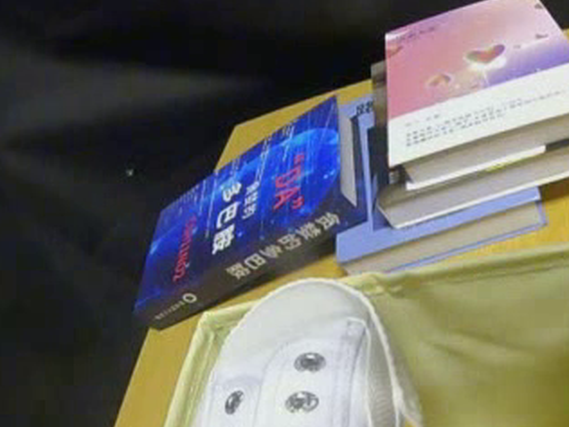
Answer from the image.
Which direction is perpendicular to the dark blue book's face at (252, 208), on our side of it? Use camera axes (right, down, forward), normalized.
(-0.69, -0.54, -0.48)
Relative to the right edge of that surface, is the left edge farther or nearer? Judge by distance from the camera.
farther
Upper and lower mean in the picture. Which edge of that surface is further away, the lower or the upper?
upper
